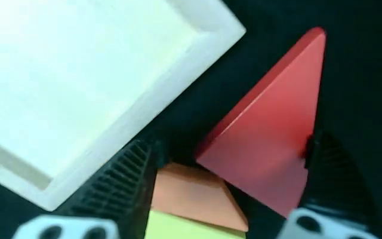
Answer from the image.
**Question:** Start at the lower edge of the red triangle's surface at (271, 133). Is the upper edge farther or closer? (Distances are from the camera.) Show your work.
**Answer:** Normal (right, down, forward): [0.03, 0.52, -0.86]
Result: Closer

